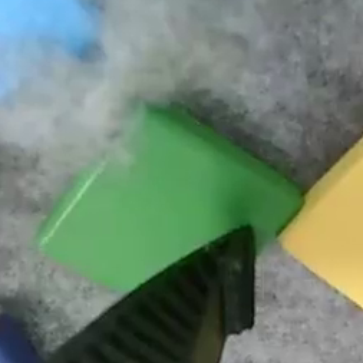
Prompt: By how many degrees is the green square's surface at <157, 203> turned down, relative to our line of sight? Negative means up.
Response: 30

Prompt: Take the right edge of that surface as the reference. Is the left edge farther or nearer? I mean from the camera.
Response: Farther

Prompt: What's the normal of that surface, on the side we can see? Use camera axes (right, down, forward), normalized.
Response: x=-0.14, y=0.46, z=-0.87

